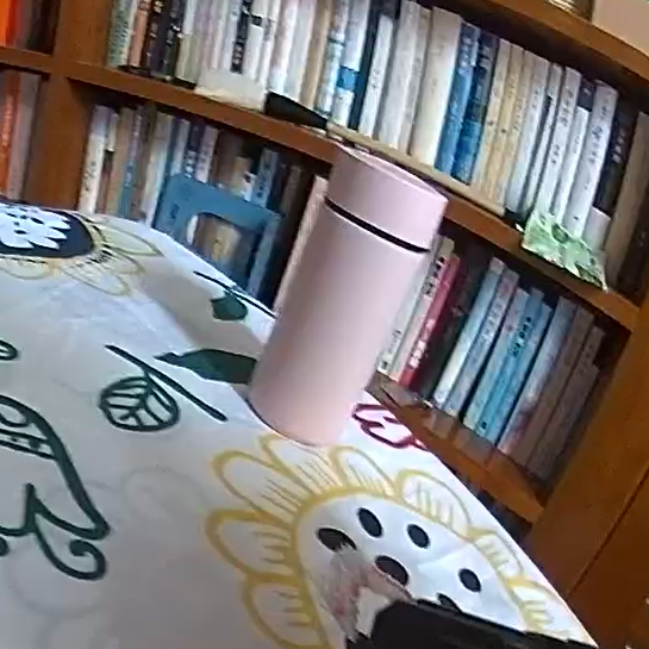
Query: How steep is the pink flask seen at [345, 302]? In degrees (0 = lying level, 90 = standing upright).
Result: 90 degrees
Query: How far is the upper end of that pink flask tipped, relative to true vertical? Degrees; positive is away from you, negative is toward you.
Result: 0
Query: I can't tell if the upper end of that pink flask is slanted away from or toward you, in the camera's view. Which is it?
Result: toward
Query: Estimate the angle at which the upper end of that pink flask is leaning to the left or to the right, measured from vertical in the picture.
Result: right by 22 degrees
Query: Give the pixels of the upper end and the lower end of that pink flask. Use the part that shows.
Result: [395, 165] and [286, 437]
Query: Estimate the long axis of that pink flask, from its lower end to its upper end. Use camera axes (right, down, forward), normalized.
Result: (0.40, -0.86, -0.30)
